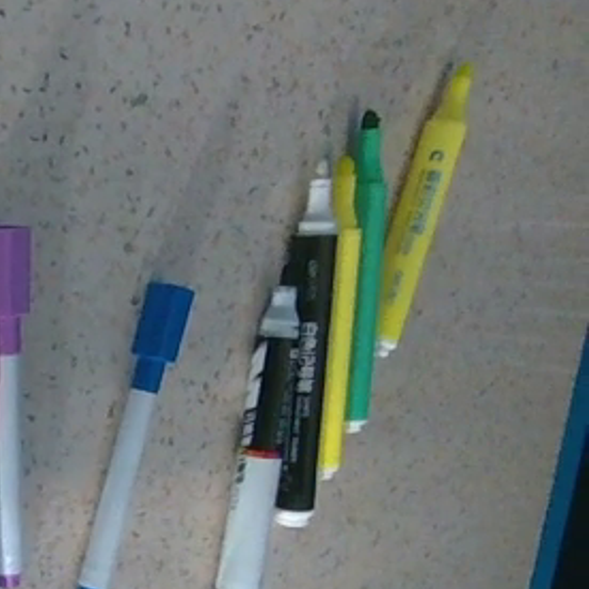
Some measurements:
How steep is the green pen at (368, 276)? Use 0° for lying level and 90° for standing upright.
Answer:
3 deg
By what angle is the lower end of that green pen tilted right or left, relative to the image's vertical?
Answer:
3 deg left
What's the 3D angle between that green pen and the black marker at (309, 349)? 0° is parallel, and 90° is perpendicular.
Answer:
3 deg
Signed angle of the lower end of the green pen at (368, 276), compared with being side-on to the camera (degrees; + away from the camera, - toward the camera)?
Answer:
4
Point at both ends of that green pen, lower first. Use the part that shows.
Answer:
(360, 432) and (375, 110)
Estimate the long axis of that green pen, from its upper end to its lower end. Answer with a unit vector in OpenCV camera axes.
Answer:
[0.01, 1.00, 0.09]
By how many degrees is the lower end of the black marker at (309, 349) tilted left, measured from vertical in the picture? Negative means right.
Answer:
4
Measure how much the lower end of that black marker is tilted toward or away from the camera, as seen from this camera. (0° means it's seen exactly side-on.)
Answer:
7 deg away from the camera
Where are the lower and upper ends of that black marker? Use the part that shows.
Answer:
(297, 527) and (322, 163)
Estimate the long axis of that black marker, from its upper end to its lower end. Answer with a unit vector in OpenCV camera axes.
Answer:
[-0.03, 1.00, 0.06]
